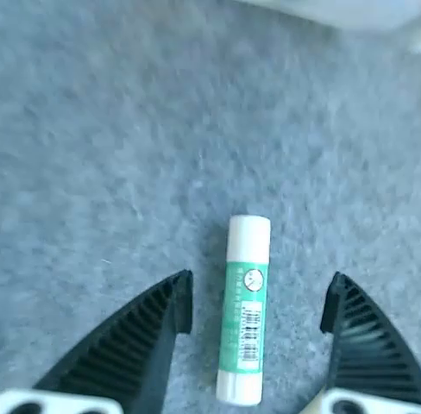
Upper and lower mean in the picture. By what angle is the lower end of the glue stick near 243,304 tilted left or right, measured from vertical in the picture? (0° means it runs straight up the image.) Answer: Left by 4°
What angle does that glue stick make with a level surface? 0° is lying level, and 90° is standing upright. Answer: 2°
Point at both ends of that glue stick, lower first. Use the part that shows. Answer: 236,404 and 249,215
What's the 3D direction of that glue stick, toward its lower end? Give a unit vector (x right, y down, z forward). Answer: [-0.10, 0.96, -0.28]
